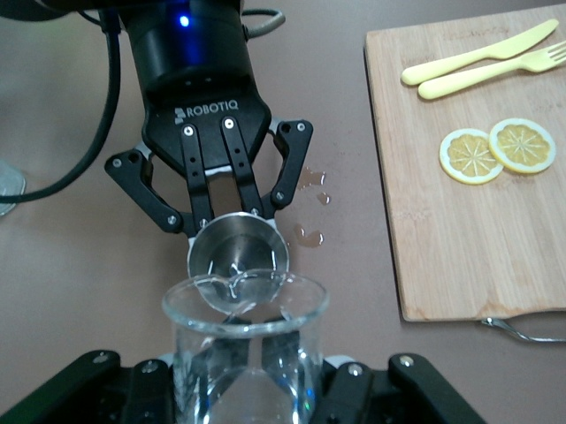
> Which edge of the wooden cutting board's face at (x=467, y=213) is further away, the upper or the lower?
The upper edge
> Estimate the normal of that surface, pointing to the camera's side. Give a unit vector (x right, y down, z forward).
[-0.17, -0.37, -0.91]
